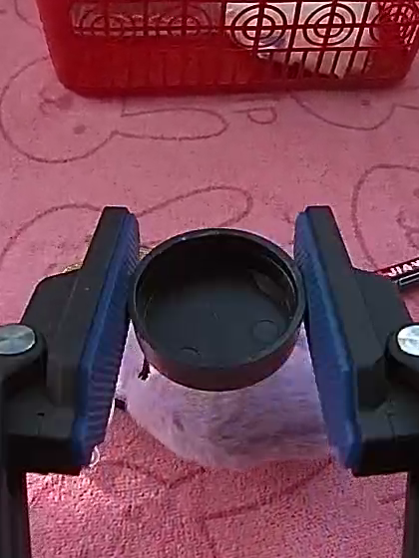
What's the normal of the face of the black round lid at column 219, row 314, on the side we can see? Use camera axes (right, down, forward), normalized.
x=-0.01, y=-0.58, z=-0.82
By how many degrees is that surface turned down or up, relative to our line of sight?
32° up
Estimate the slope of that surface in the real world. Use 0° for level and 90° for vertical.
4°
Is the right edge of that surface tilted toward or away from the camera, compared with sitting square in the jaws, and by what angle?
1° toward the camera
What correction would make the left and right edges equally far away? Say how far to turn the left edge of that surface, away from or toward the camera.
0°
